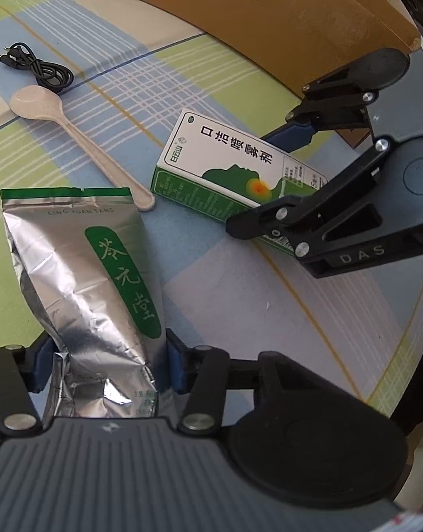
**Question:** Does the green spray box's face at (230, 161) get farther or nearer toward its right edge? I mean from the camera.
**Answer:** Farther

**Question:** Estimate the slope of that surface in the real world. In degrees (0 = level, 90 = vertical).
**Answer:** 3 degrees

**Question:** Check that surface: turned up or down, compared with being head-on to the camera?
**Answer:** Up

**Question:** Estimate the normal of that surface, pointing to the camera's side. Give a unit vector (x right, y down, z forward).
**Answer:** x=0.27, y=-0.28, z=-0.92

